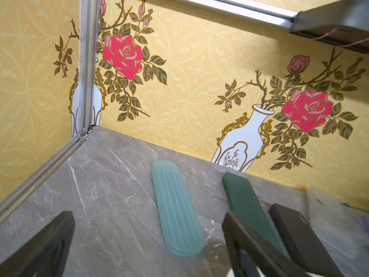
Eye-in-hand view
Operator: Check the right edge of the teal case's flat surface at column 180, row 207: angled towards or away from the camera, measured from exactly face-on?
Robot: Away from the camera.
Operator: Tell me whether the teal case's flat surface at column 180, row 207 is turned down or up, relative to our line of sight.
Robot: Up.
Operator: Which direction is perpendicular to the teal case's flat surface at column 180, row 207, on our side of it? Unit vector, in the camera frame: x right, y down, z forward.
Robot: (0.40, -0.76, -0.51)
